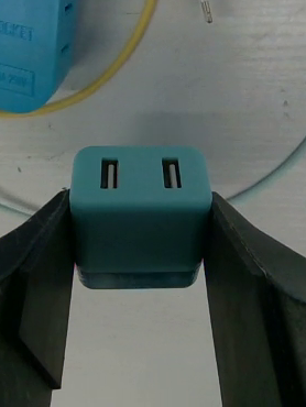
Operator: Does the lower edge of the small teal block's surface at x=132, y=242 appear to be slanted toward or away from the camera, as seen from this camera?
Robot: Away.
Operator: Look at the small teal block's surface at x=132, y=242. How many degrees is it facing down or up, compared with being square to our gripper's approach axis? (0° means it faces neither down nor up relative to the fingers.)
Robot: Up by 14 degrees.
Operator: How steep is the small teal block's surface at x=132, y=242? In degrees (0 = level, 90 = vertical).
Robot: 8 degrees.
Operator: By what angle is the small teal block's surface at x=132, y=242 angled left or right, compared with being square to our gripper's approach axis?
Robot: Right by 3 degrees.
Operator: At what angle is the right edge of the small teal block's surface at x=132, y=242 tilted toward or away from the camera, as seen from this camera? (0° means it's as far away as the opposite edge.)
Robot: Away by 3 degrees.
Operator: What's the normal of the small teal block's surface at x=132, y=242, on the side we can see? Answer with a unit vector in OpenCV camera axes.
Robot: x=0.07, y=0.69, z=-0.72
